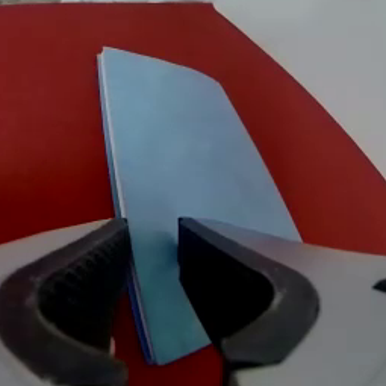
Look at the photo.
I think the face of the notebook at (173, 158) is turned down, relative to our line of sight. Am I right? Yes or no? No
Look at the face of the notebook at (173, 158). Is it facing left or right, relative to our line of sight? Right
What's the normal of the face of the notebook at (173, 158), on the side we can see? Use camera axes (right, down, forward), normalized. [0.56, -0.41, -0.72]
